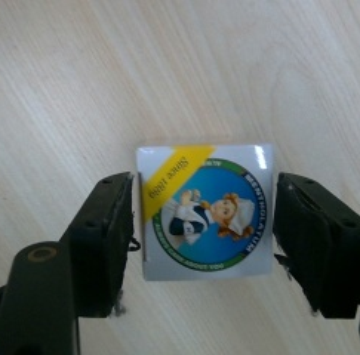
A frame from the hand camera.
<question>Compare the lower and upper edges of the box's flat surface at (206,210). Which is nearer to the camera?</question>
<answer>Upper.</answer>
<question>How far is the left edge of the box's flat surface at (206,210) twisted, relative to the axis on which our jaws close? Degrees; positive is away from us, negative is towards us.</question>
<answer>0</answer>
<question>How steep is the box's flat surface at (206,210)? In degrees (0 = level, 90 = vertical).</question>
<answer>4 deg.</answer>
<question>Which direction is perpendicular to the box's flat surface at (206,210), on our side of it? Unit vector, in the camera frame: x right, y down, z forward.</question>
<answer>(0.02, 0.10, -1.00)</answer>
